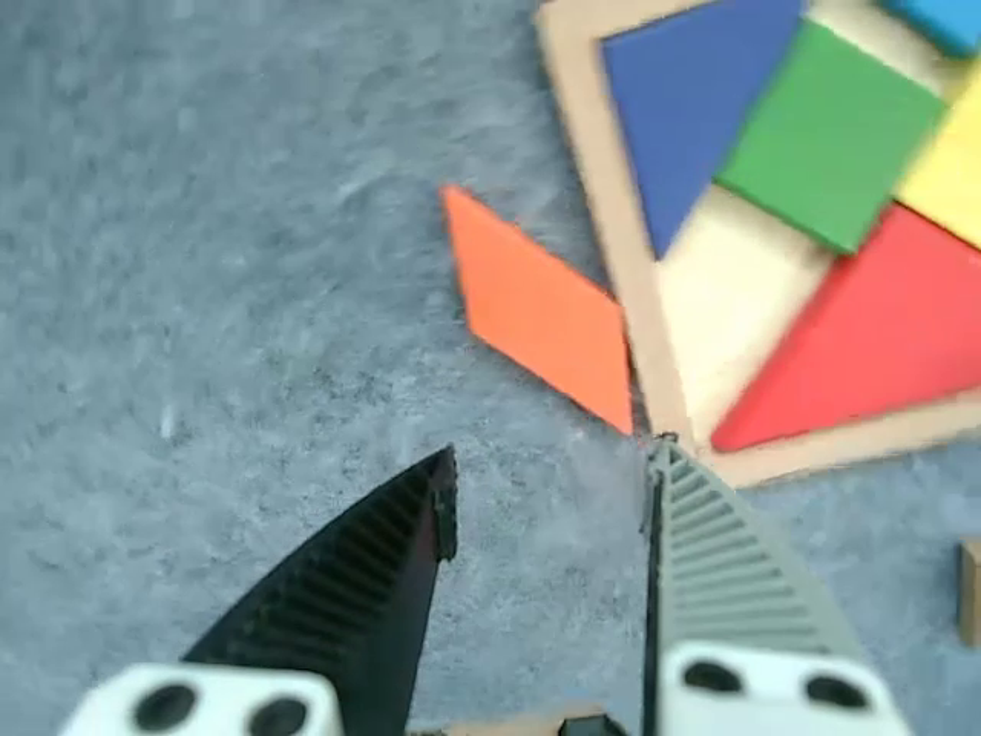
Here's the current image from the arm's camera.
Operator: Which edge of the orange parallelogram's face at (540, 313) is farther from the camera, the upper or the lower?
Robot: the lower edge
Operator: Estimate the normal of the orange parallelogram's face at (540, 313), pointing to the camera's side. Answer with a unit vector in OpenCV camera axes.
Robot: (0.01, 0.34, -0.94)
